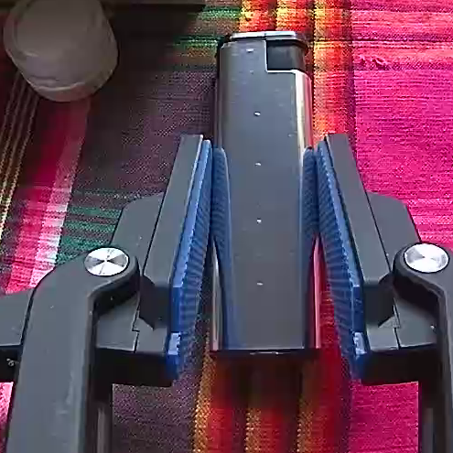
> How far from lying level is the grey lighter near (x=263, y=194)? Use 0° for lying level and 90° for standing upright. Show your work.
Ends: lower (x=263, y=356); upper (x=262, y=31)
Axis, upper to lower (right, down, forward): (-0.03, 0.96, -0.27)
Up: (-0.07, -0.29, -0.95)
Result: 1°
